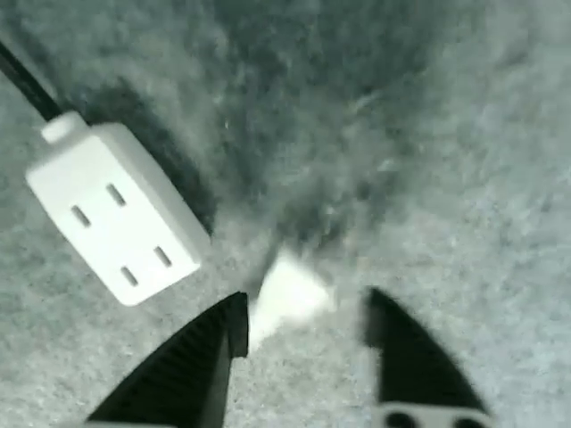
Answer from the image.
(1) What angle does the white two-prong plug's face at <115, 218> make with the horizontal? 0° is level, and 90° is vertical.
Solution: 5 degrees.
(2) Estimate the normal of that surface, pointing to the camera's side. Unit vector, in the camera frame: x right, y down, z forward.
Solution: (-0.01, 0.33, -0.94)
